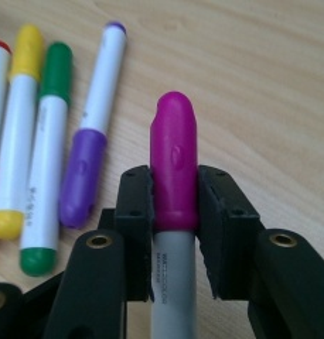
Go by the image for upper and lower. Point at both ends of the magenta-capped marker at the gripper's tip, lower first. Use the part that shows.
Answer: 178,230 and 170,92
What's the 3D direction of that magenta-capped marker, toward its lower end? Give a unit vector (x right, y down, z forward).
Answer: [0.03, 0.94, -0.35]
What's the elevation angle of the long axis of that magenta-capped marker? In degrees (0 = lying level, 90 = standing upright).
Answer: 9°
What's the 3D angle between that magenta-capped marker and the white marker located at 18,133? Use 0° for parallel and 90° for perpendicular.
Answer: 9°
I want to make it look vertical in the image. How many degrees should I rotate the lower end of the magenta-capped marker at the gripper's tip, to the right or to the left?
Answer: turn it 3° to the left
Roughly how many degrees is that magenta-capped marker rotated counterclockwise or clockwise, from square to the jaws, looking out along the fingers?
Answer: 2° counterclockwise
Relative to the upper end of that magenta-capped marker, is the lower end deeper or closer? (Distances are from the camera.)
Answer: closer
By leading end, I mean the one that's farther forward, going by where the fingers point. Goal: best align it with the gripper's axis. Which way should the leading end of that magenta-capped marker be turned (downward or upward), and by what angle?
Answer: turn it 52° downward
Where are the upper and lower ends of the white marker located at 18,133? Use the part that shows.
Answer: 31,25 and 5,238
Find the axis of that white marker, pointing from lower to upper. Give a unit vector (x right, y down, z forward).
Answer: [-0.12, -0.87, 0.47]
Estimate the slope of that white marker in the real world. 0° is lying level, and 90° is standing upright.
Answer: 0°
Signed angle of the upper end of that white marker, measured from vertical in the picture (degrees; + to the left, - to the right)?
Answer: -7
